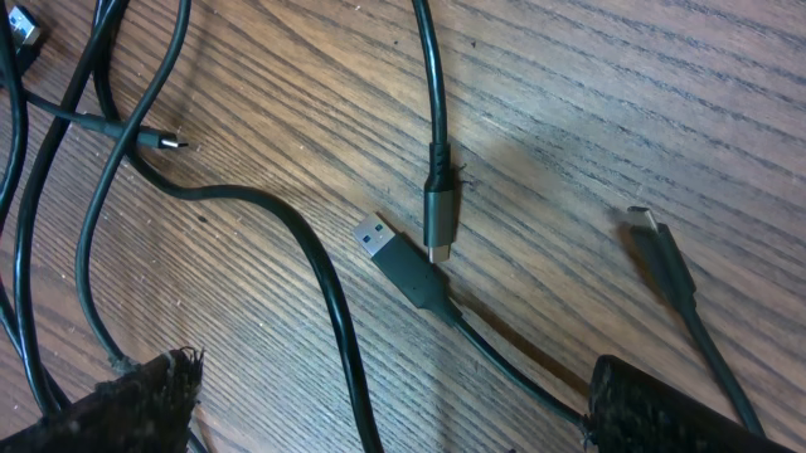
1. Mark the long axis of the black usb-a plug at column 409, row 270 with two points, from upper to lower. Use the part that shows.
column 361, row 222 and column 458, row 320
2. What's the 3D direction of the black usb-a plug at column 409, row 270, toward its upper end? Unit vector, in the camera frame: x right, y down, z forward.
(-0.70, -0.70, 0.12)
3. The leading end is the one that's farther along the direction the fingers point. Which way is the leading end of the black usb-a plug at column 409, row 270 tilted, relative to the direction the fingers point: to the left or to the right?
To the left
